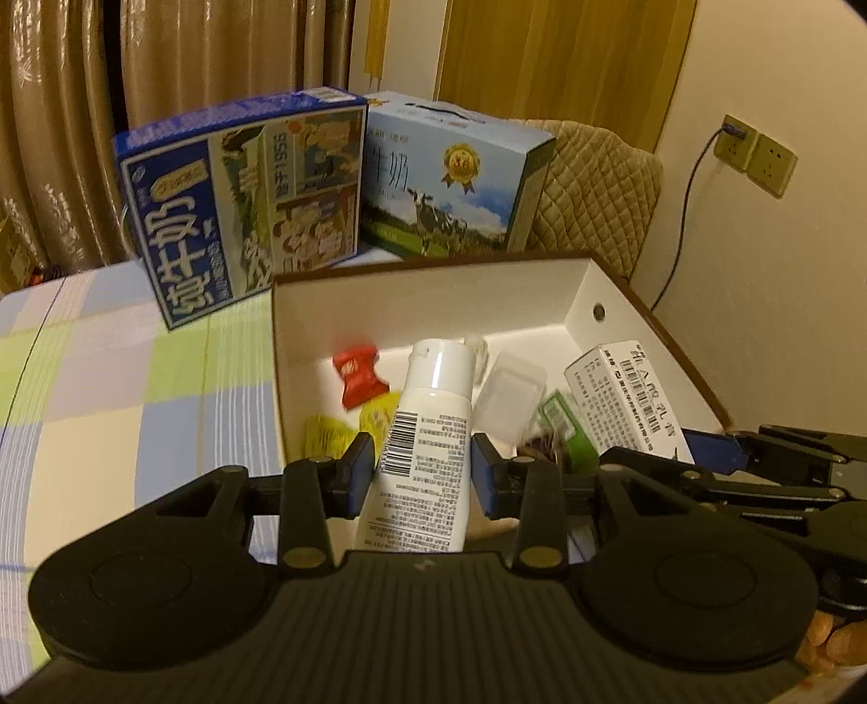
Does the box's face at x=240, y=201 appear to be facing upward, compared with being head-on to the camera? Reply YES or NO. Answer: NO
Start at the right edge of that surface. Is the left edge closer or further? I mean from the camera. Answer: closer
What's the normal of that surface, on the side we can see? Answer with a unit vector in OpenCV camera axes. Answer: (0.65, 0.62, -0.44)
